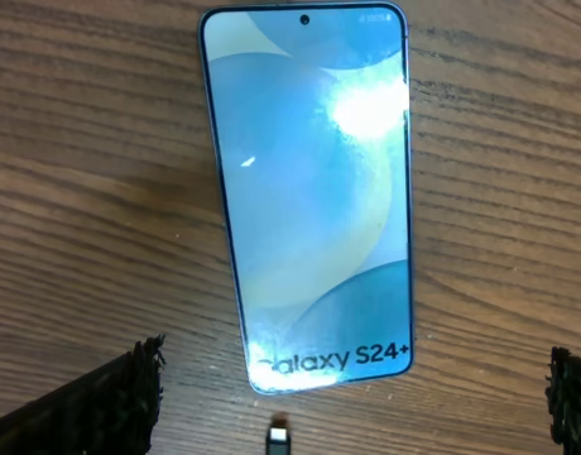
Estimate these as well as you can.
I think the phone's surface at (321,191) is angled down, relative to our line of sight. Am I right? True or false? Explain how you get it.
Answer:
Normal (right, down, forward): (-0.01, 0.26, -0.97)
Result: true
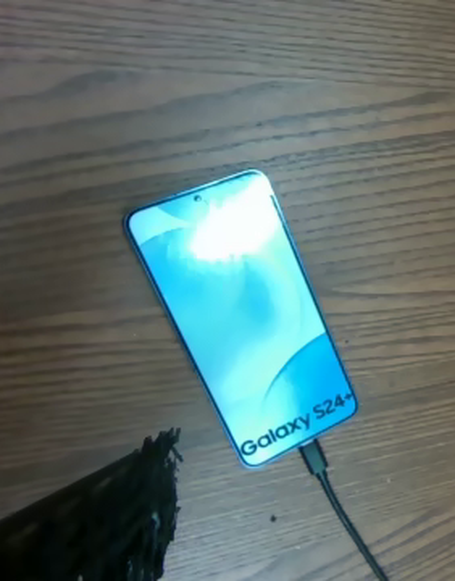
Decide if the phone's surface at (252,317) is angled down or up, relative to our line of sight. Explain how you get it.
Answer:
Normal (right, down, forward): (0.06, 0.12, -0.99)
Result: down
